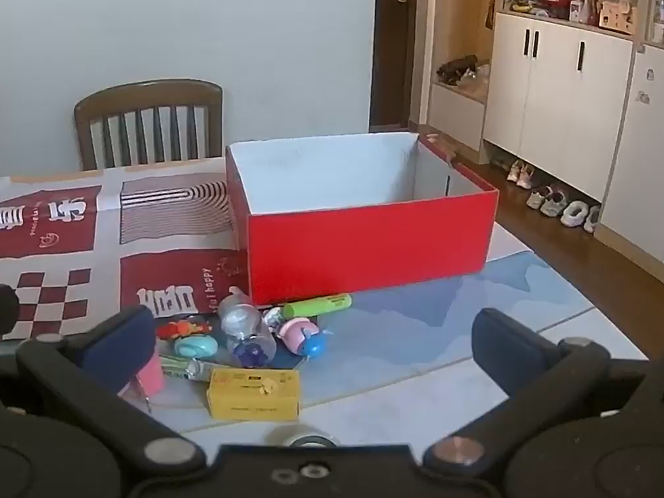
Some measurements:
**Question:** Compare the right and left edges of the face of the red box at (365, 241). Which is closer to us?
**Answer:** Left.

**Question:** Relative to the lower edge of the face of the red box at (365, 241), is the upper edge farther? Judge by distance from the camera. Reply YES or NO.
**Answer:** NO

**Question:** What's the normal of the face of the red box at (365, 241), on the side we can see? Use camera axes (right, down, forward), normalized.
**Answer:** x=0.28, y=0.55, z=-0.79

